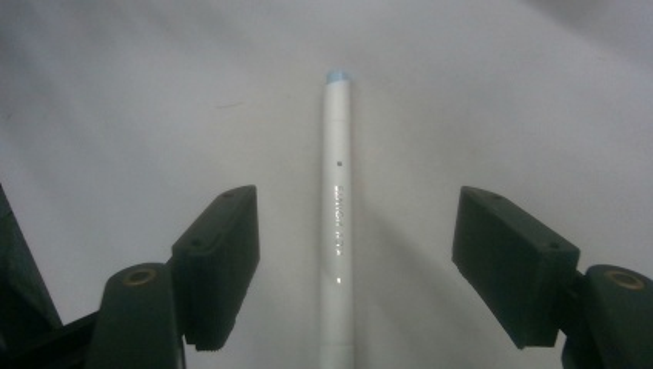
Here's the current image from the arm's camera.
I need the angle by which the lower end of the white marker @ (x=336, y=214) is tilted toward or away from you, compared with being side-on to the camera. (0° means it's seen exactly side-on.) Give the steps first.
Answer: Ends: lower (x=335, y=368); upper (x=337, y=71)
Axis, upper to lower (right, down, forward): [-0.02, 0.95, -0.32]
Result: 16 degrees toward
